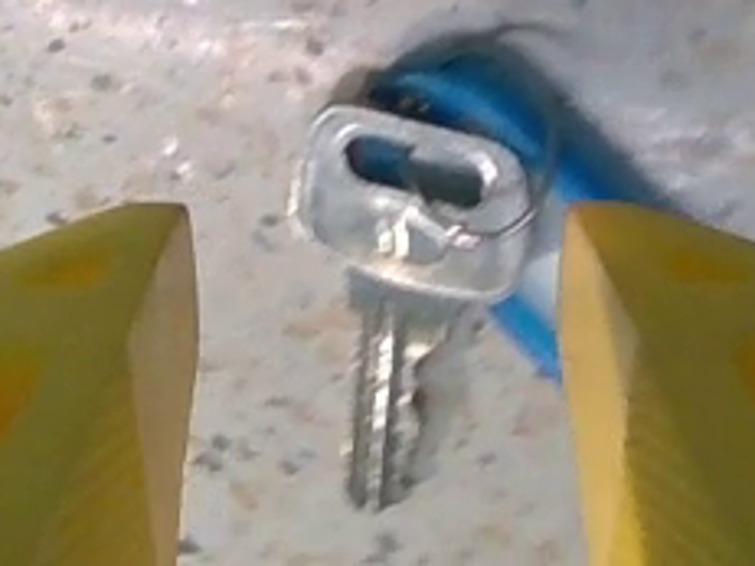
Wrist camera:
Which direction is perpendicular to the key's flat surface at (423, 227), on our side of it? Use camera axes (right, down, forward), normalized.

x=-0.29, y=0.62, z=-0.73

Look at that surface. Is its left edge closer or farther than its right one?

farther

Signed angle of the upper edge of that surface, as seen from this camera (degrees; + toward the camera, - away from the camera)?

38

